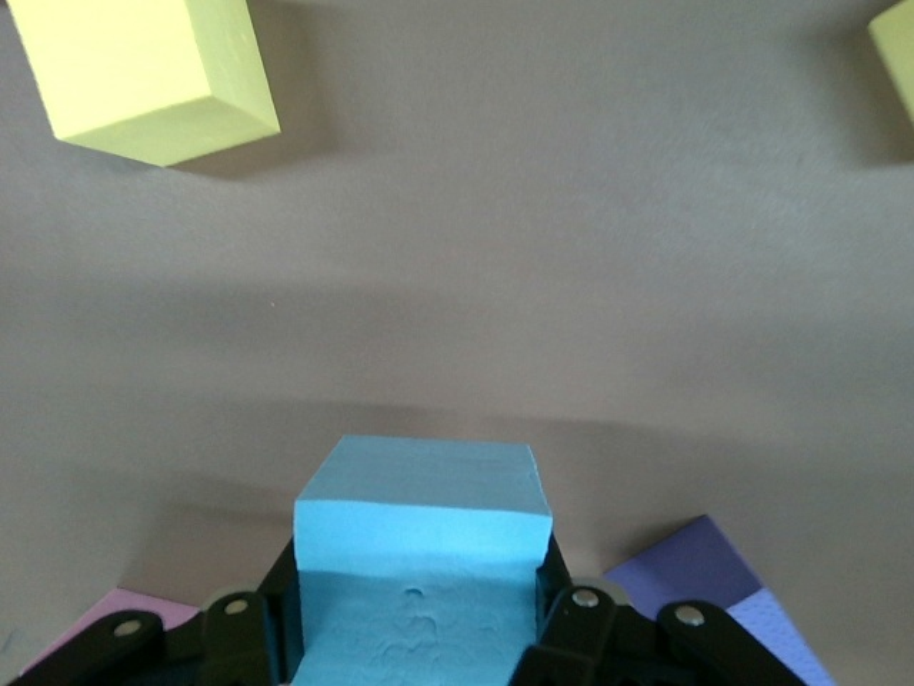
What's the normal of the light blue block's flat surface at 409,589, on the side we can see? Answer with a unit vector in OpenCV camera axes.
(0.00, 0.08, -1.00)
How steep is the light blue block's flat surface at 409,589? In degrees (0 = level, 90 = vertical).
7°
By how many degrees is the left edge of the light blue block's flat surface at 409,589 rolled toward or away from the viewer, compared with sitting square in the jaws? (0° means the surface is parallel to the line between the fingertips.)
0°
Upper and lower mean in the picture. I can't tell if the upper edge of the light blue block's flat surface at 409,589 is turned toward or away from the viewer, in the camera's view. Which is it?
Toward
